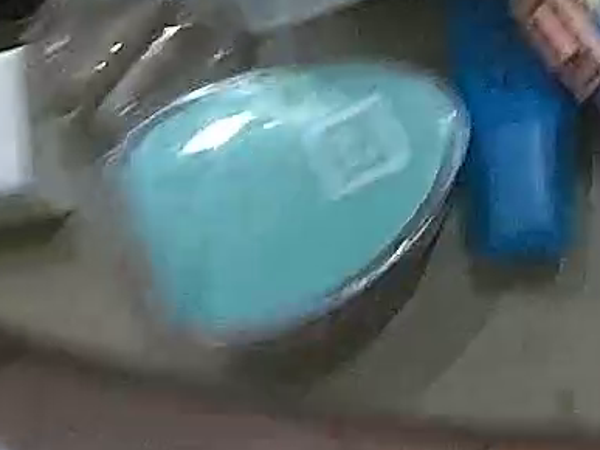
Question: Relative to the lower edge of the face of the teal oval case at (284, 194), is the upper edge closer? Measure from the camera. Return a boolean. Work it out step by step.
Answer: Normal (right, down, forward): [-0.20, -0.19, -0.96]
Result: False

